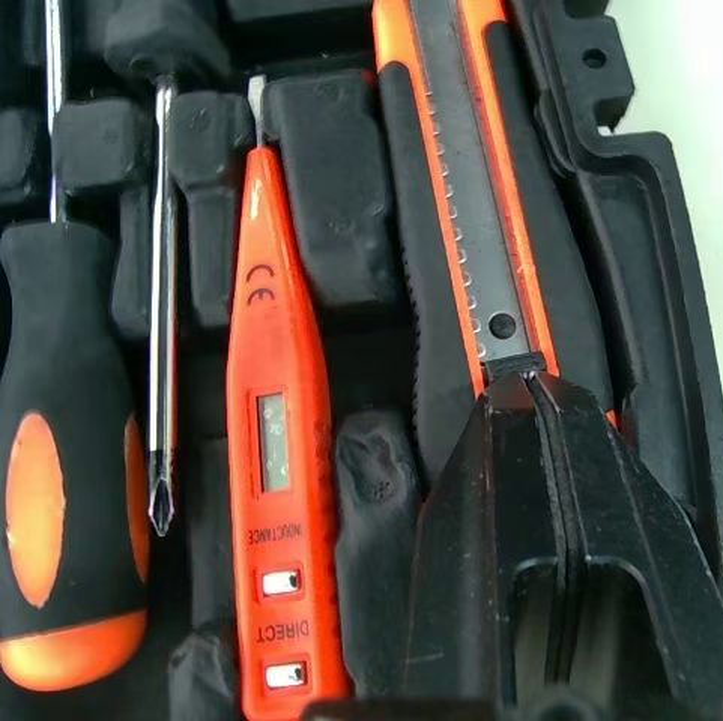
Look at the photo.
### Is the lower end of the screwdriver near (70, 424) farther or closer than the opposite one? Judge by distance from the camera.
Closer

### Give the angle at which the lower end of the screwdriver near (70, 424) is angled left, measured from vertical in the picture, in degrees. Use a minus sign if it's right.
-4

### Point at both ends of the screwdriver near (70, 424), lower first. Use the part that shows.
(87, 682) and (56, 175)

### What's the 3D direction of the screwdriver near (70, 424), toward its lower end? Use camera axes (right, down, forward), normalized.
[0.19, 0.93, -0.33]

